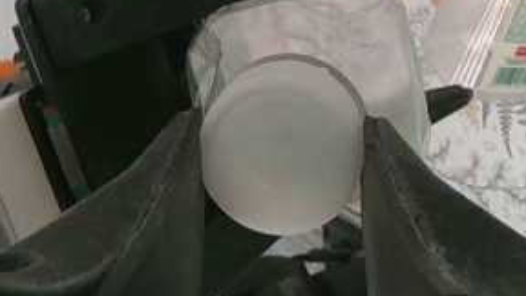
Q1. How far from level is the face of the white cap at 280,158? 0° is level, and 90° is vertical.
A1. 60°.

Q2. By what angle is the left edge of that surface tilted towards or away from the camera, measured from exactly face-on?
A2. Away by 3°.

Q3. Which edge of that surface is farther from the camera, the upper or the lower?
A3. Lower.

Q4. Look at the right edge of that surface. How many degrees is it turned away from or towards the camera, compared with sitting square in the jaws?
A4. Towards by 1°.

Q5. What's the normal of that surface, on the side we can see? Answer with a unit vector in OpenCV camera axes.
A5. [-0.07, 0.32, -0.95]

